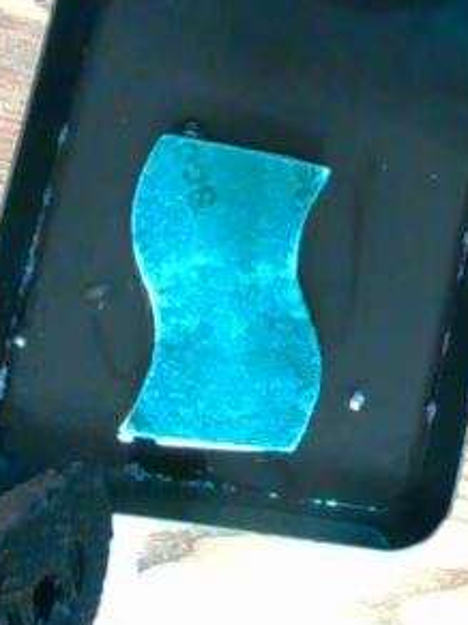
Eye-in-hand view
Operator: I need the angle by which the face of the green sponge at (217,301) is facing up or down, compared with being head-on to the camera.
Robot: 8° down
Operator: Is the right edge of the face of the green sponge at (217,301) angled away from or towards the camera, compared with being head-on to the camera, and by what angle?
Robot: 1° away
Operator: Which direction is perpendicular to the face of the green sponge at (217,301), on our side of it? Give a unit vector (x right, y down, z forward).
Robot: (0.03, 0.15, -0.99)
